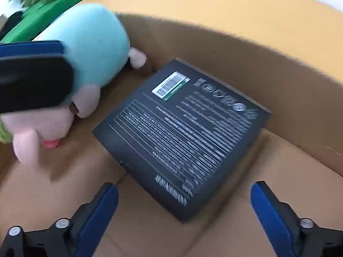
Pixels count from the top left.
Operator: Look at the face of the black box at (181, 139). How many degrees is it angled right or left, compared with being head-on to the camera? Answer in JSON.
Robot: {"direction": "left", "degrees": 6}
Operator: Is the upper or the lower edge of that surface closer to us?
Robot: lower
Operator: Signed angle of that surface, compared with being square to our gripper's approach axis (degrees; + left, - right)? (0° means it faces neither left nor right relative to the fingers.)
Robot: 7
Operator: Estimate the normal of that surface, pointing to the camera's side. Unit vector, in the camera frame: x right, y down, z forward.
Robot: (-0.14, -0.47, -0.87)
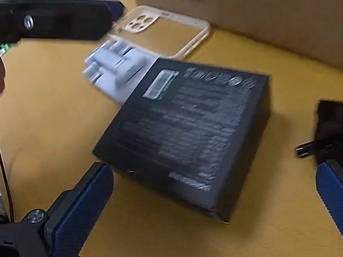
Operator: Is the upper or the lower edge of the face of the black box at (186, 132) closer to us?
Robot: lower
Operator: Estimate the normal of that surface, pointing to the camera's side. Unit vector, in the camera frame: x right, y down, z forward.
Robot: (-0.34, -0.52, -0.78)
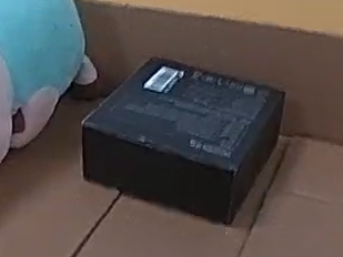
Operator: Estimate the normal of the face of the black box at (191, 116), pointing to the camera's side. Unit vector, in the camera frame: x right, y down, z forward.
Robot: (0.04, -0.83, -0.56)
